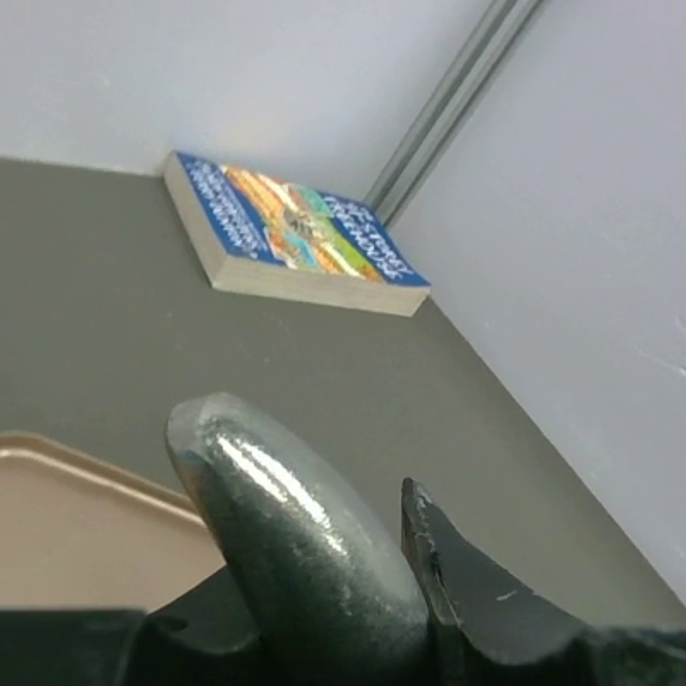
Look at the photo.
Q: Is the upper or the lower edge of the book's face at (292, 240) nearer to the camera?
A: Lower.
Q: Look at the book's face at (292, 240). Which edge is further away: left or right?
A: Right.
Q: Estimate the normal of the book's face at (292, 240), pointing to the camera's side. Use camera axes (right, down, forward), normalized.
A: [0.49, -0.70, -0.52]
